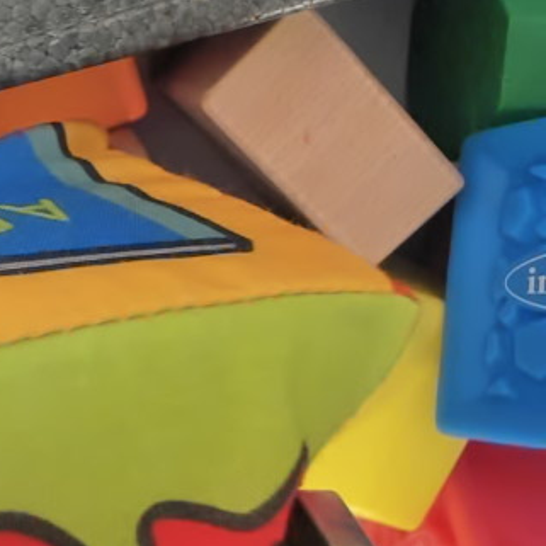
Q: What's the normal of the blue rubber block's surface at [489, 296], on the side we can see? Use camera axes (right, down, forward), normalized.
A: [-0.70, -0.16, -0.69]
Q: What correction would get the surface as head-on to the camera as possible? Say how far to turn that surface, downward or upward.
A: turn it 10 degrees down
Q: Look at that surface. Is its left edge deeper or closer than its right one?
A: deeper
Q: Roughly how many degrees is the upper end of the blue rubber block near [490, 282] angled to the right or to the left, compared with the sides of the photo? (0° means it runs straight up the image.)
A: 3 degrees right
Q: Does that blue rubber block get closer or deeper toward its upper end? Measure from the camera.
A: deeper
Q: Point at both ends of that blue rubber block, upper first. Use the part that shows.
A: [499, 121] and [482, 440]
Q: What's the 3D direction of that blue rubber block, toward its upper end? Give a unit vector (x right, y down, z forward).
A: [0.07, -0.99, 0.14]
